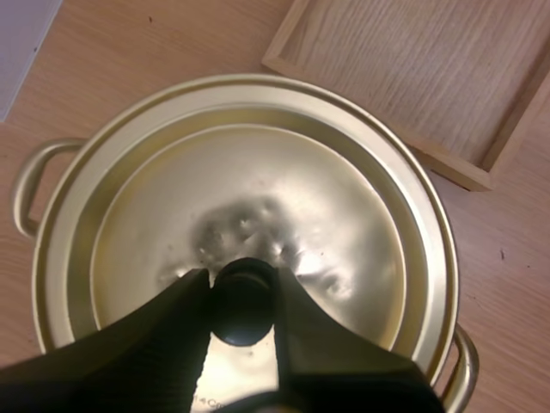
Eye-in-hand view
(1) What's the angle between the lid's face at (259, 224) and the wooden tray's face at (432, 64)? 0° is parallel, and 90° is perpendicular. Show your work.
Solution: Normal (right, down, forward): (-0.01, 0.04, -1.00)
Other normal: (-0.05, 0.04, -1.00)
Result: 2 degrees
